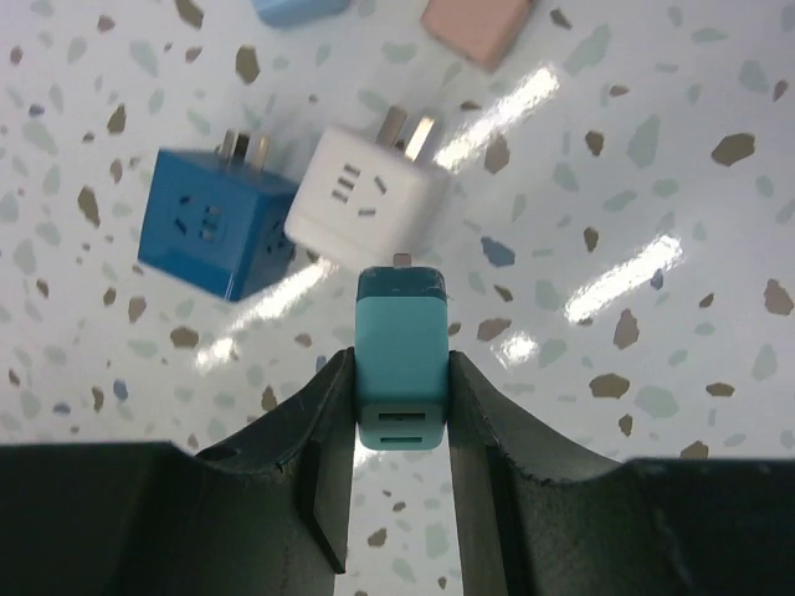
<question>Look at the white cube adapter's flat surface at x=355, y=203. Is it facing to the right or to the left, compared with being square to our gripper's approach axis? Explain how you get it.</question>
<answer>Normal (right, down, forward): [-0.22, 0.24, -0.95]
Fingers: [0.01, -0.76, 0.65]
Result: left</answer>
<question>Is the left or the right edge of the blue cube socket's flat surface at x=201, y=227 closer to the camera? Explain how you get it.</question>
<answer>Normal (right, down, forward): [-0.21, 0.25, -0.95]
Result: right</answer>
